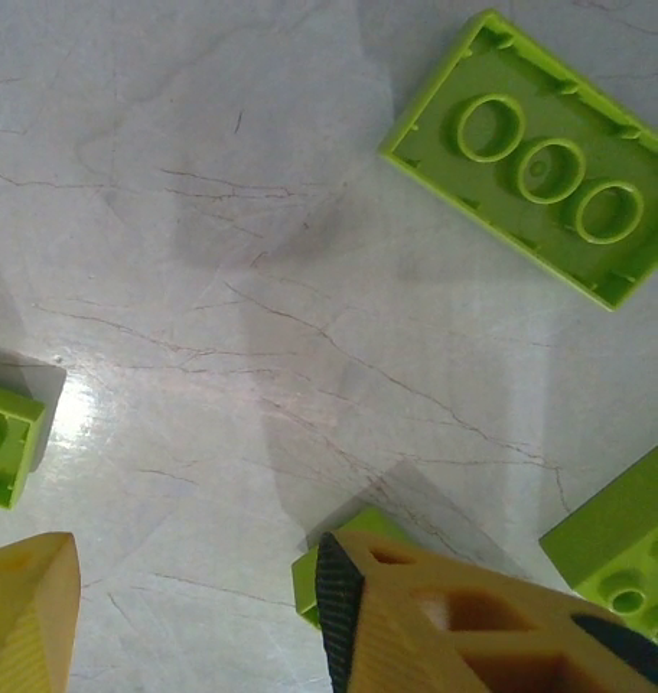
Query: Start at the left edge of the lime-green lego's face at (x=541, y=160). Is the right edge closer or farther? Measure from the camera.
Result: Farther
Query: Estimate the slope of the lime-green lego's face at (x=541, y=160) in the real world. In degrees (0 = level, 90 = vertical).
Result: 2°
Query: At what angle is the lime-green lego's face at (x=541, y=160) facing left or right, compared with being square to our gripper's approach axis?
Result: Left by 6°
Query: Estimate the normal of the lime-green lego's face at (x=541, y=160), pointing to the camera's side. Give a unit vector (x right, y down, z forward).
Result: (0.11, 0.36, -0.93)
